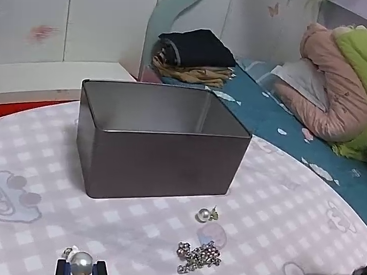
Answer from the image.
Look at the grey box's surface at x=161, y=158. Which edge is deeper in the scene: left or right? the right edge
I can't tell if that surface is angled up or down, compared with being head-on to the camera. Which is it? down
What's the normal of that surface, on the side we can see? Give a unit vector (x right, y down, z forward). x=0.35, y=0.56, z=-0.75
